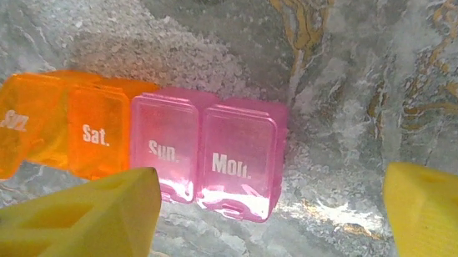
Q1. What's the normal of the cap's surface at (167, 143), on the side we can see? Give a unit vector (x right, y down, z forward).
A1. x=-0.38, y=0.30, z=-0.88

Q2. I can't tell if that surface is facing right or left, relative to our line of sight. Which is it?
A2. Left.

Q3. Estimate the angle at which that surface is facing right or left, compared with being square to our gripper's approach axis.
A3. 16° left.

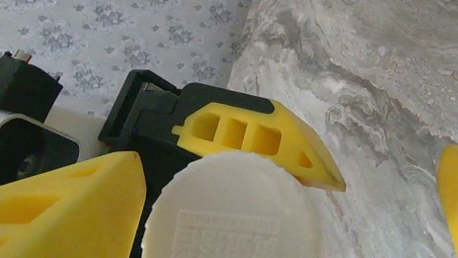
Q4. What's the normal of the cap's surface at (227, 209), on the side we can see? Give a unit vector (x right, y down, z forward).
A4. x=-0.22, y=-0.21, z=-0.95

